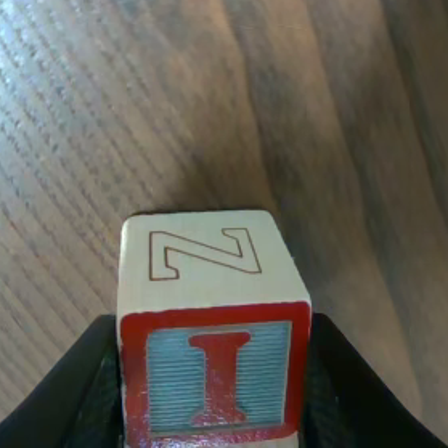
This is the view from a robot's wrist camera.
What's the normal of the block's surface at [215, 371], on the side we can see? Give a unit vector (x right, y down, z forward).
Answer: (0.14, 0.45, -0.88)
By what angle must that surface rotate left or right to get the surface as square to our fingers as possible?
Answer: turn it 6° left
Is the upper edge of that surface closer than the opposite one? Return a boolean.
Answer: true
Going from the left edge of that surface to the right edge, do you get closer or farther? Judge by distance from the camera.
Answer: farther
